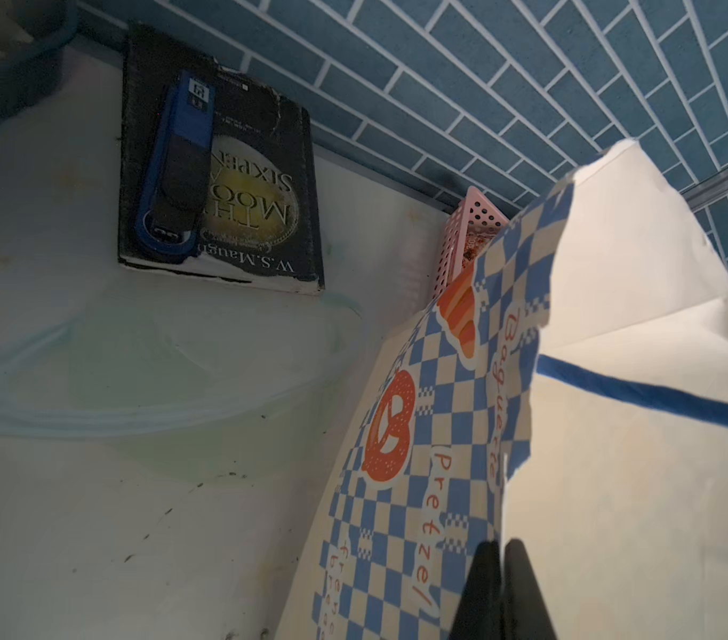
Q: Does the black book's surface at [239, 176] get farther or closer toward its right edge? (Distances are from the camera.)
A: farther
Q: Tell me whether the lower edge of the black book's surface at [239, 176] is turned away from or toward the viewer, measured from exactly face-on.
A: toward
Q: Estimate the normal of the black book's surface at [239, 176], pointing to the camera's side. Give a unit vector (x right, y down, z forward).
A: [0.50, -0.31, -0.81]
